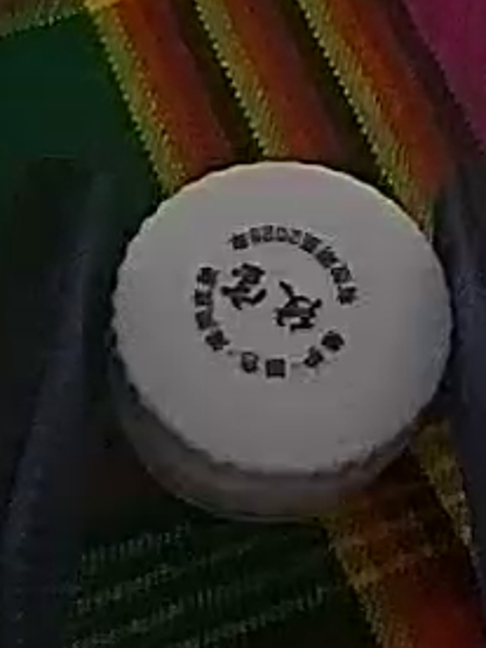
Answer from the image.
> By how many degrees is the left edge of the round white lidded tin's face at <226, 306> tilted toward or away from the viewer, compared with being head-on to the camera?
Toward by 4 degrees
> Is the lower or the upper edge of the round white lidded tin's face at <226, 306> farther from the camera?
Upper
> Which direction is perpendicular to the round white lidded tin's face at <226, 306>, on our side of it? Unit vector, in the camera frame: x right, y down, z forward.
[0.08, -0.27, -0.96]
